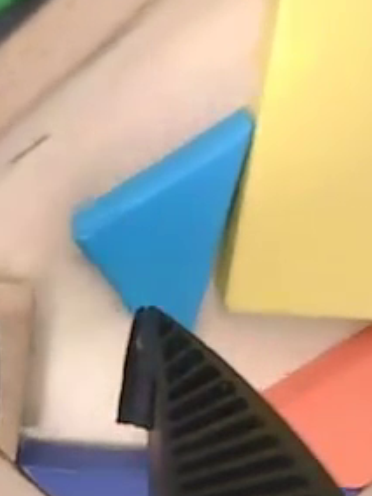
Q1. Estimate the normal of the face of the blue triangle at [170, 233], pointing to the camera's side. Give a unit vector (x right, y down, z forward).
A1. [0.17, 0.51, -0.84]

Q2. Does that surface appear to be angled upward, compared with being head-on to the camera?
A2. no

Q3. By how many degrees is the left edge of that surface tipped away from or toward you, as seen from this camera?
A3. 10° toward

